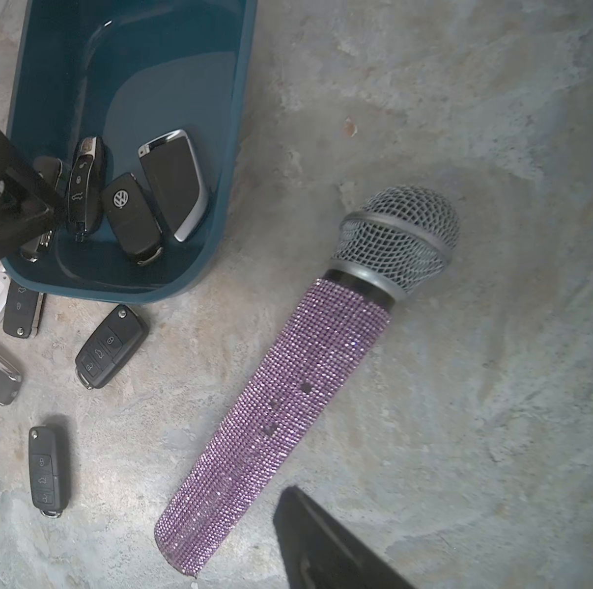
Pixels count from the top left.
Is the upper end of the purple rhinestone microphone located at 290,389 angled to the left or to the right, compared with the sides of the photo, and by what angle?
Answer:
to the right by 35°
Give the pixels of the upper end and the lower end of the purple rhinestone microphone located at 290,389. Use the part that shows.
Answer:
430,190 and 168,563
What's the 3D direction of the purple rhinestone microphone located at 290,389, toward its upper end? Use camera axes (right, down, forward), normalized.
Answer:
(0.52, -0.85, 0.08)
